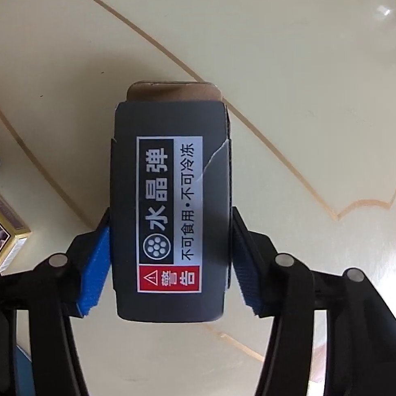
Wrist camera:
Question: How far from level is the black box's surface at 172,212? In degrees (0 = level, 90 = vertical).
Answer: 6 degrees.

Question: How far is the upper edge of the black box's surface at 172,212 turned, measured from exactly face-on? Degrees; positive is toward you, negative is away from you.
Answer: 7

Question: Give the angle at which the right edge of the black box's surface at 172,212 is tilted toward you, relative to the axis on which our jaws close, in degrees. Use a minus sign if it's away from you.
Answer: 5

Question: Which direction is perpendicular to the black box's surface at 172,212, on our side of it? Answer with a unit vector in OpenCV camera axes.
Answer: (0.03, 0.07, -1.00)

